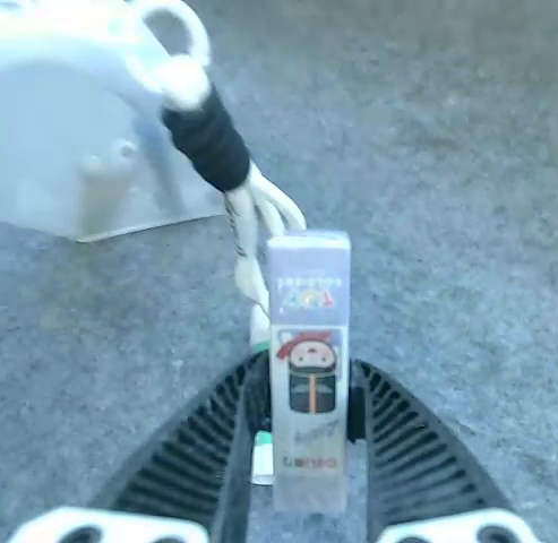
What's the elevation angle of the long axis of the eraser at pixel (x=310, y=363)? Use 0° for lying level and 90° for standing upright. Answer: 43 deg
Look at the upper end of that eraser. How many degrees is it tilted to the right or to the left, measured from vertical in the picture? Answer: 0 deg
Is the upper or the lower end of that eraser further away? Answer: Lower
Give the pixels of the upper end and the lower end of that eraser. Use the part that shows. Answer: (x=310, y=230) and (x=309, y=511)
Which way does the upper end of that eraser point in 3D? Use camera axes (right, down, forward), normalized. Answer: (-0.01, -0.97, -0.22)
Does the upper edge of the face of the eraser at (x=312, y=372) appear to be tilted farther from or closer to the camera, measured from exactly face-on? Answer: Closer
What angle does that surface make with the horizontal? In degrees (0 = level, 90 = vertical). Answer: 44 deg
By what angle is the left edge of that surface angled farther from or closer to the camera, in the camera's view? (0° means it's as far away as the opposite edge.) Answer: Farther by 6 deg
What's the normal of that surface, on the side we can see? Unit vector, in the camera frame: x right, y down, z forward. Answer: (-0.16, 0.22, -0.96)
